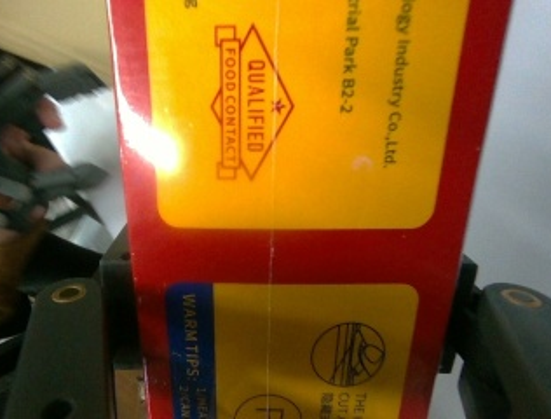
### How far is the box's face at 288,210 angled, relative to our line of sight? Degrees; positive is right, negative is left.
7

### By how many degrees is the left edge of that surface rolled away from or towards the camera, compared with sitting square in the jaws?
away from the camera by 2°

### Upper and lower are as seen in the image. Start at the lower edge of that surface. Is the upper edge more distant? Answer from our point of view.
no

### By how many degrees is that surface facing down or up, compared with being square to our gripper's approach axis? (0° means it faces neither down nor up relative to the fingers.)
down by 2°

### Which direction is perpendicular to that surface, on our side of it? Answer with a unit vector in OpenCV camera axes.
[0.08, 0.33, -0.94]

